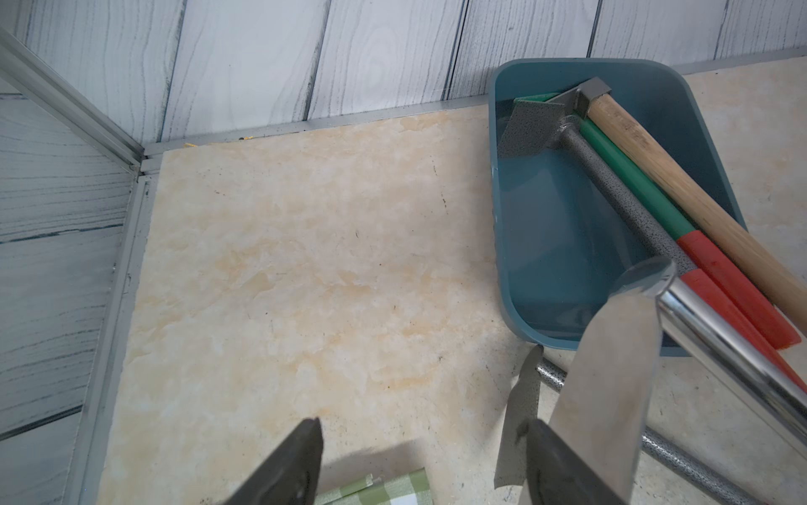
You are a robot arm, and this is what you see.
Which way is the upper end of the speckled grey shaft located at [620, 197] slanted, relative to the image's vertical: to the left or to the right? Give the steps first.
Ends: upper [563, 129]; lower [684, 274]
Result: to the left
